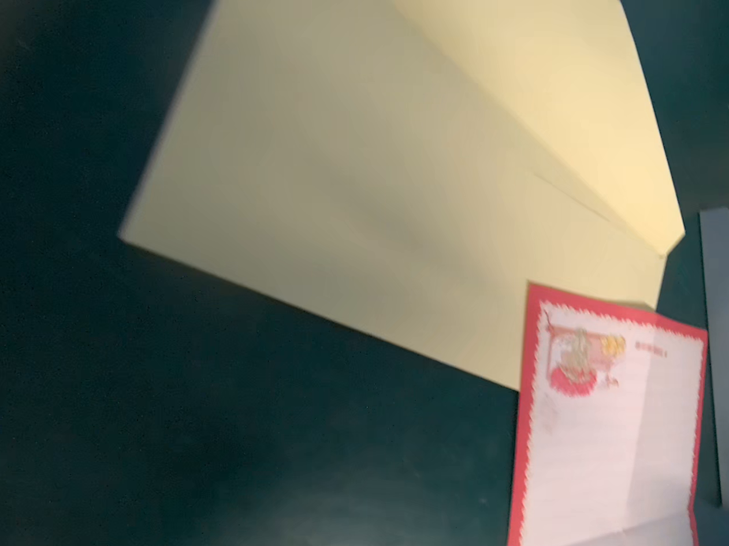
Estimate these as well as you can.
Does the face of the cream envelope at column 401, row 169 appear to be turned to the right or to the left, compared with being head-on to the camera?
To the right
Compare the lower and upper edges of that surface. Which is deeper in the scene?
The upper edge
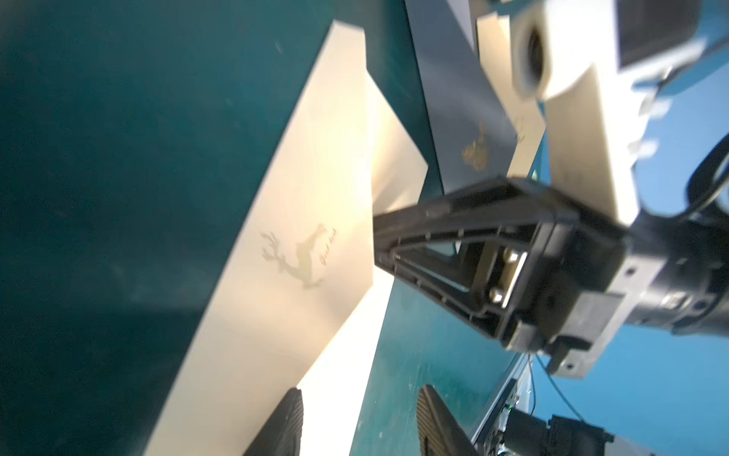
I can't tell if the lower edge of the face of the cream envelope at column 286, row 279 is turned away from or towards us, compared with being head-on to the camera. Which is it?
Away from us
